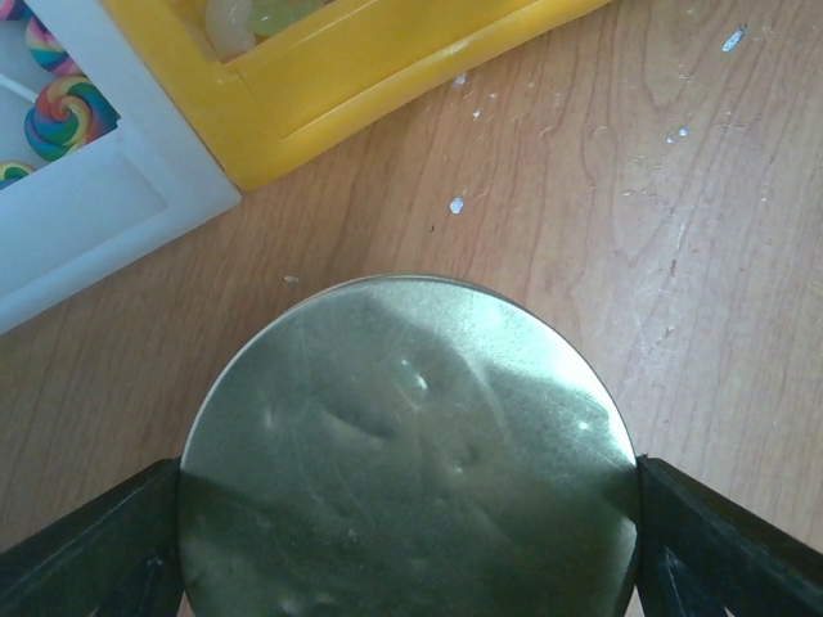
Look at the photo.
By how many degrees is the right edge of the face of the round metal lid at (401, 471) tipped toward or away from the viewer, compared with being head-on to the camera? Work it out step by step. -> Normal (right, down, forward): (-0.02, -0.11, -0.99)
Result: 3 degrees toward the viewer.
